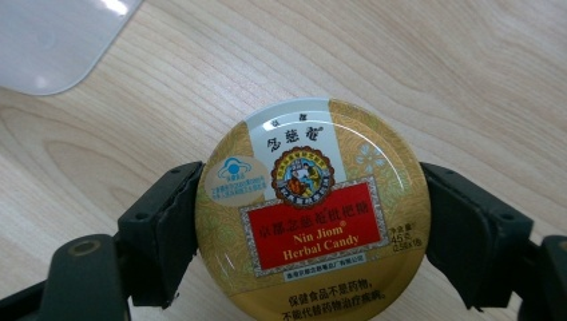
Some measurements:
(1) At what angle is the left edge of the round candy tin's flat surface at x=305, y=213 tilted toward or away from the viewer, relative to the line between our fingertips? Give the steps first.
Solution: Normal (right, down, forward): (0.01, 0.01, -1.00)
Line between the fingertips: (1.00, 0.01, 0.01)
Result: 0 degrees.
